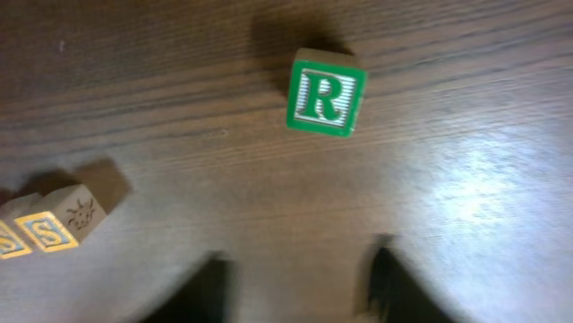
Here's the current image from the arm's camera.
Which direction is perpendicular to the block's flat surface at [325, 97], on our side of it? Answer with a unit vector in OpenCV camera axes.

x=-0.11, y=0.48, z=-0.87

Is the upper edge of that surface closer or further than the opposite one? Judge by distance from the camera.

Closer

